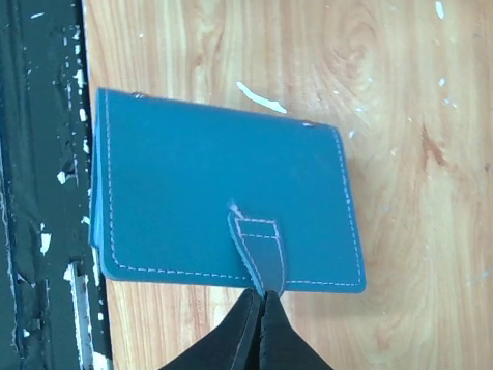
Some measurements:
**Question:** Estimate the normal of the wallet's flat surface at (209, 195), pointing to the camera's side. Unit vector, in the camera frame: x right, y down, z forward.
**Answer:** [0.38, -0.53, -0.76]

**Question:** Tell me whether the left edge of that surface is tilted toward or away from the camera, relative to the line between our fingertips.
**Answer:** toward

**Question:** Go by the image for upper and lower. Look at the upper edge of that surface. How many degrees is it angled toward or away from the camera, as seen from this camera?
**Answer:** away by 33 degrees

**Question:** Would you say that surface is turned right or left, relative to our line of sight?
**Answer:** right

